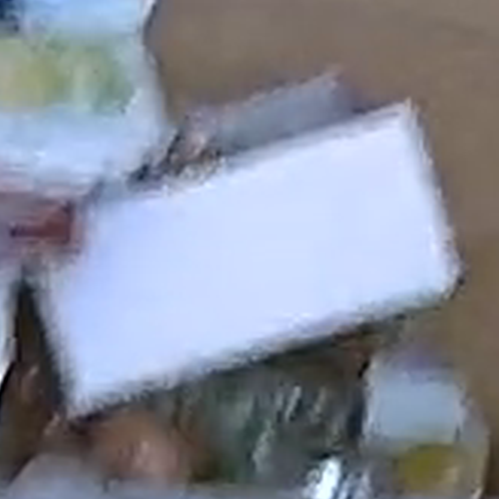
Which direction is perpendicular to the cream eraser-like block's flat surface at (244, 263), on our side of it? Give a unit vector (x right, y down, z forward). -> x=0.13, y=0.24, z=-0.96
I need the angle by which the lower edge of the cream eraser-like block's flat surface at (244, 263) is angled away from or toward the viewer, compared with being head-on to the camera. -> away from the viewer by 15°
